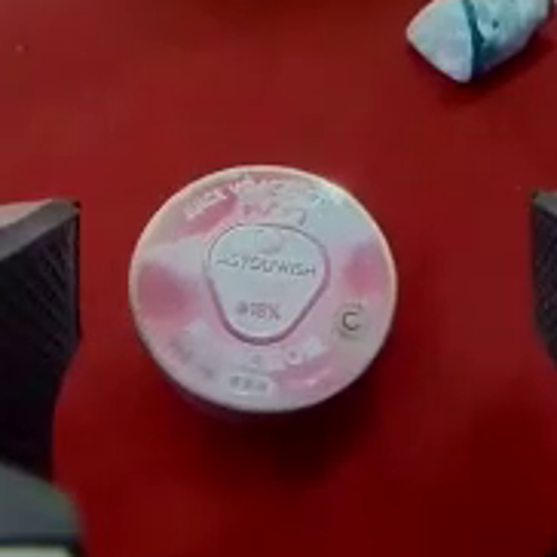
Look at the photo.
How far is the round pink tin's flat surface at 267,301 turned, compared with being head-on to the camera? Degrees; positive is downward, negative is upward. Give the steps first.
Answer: Normal (right, down, forward): (0.02, -0.36, -0.93)
Result: -19
